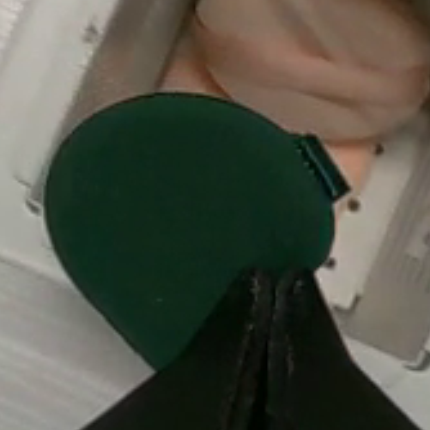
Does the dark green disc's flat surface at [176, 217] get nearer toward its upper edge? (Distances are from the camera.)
Yes.
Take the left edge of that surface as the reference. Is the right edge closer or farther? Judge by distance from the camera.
Closer.
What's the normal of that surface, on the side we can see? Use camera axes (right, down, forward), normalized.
[-0.28, 0.32, -0.90]
